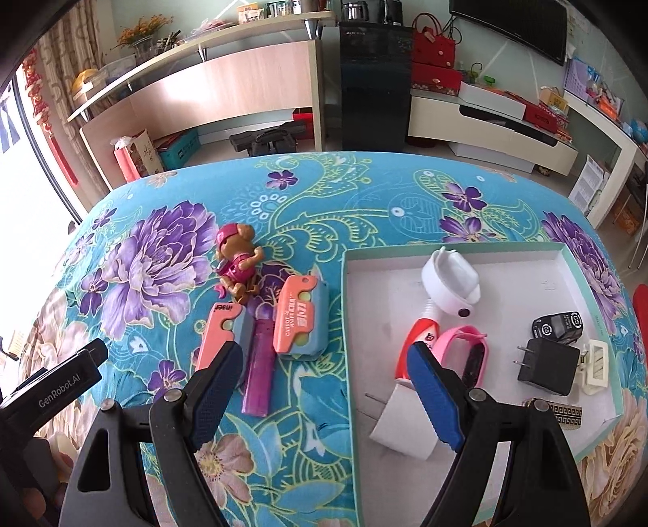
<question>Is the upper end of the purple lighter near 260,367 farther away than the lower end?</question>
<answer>Yes</answer>
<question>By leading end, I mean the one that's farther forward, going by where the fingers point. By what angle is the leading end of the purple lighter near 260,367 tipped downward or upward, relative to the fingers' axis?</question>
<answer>41 deg upward</answer>
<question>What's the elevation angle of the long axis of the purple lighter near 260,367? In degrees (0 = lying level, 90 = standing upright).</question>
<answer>1 deg</answer>
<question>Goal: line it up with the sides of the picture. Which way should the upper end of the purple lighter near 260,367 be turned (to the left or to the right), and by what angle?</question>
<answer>Turn it 6 deg to the left</answer>
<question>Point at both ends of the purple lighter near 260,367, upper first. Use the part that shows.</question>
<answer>266,318 and 255,416</answer>
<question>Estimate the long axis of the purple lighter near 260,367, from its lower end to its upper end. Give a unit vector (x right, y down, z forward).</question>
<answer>(0.02, -0.79, 0.62)</answer>
